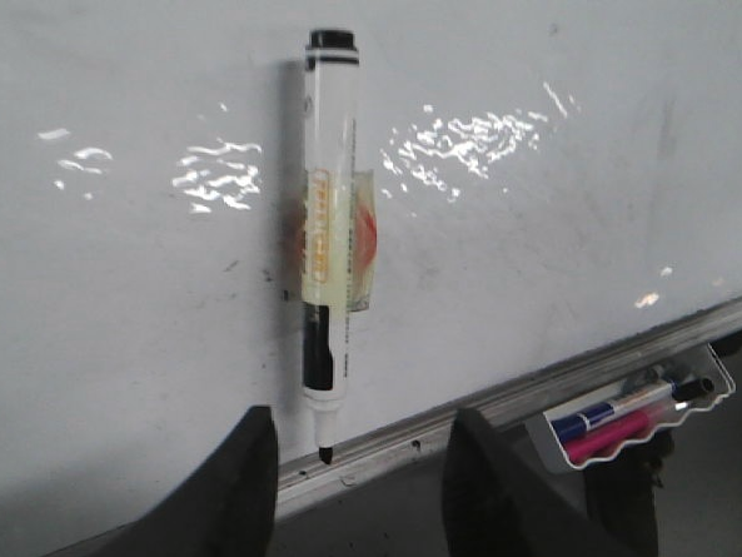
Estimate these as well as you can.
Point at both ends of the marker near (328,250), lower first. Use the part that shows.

(323,463) and (332,29)

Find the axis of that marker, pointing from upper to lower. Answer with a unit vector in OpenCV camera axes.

x=-0.04, y=0.97, z=0.24

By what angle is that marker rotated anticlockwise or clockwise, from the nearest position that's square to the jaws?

0°

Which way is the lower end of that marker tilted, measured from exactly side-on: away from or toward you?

away from me

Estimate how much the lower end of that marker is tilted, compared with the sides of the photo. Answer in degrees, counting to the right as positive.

-1

